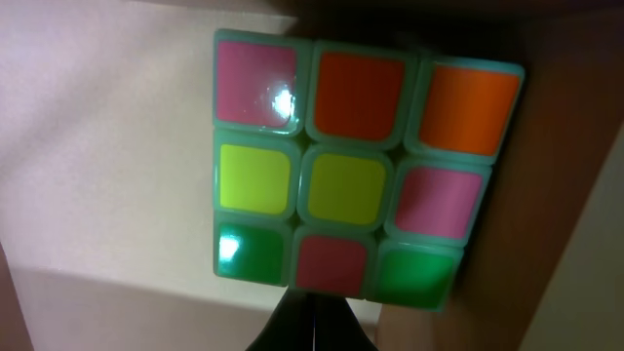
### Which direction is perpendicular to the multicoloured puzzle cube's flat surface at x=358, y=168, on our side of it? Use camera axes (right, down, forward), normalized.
x=-0.10, y=0.34, z=-0.93

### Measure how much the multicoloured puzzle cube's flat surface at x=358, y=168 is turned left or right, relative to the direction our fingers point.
Left by 6°.

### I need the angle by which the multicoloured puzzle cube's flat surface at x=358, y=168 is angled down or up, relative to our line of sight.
Down by 19°.

